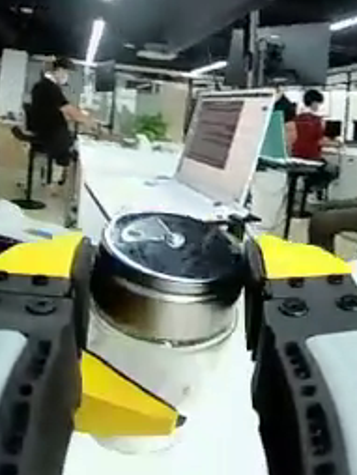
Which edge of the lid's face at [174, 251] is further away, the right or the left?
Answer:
right
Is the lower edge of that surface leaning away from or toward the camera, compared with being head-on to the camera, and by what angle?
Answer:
toward by 50 deg
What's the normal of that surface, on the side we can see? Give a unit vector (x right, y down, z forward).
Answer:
(0.17, -0.78, -0.60)
